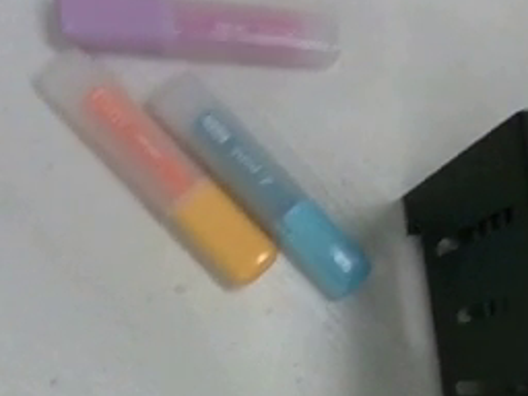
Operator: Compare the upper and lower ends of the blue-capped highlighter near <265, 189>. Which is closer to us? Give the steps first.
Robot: Ends: lower <357, 286>; upper <164, 84>
Axis, upper to lower (right, down, forward): (0.68, 0.72, -0.14)
Result: Lower
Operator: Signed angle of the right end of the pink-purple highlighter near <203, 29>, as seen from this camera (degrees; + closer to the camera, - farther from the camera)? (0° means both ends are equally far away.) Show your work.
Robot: Ends: right <337, 43>; left <55, 15>
Axis, left to right (right, down, forward): (0.98, 0.00, 0.20)
Result: -8
